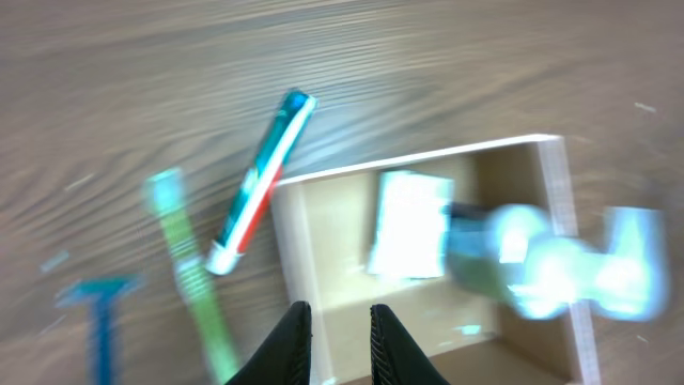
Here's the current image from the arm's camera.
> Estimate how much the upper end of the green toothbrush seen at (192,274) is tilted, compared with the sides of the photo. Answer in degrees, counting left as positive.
19
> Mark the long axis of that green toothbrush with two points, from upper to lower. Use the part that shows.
(157,172) and (229,380)
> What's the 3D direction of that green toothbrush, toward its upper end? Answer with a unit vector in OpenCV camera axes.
x=-0.30, y=-0.95, z=-0.05
